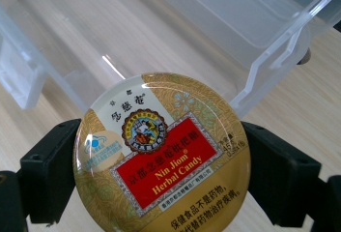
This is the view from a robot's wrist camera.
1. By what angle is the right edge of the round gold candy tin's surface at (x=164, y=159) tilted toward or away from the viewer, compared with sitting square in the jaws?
1 degree toward
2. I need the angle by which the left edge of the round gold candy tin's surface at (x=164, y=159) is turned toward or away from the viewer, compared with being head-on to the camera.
7 degrees toward
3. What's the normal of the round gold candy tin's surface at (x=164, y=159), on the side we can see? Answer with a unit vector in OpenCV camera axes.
[0.15, -0.23, -0.96]
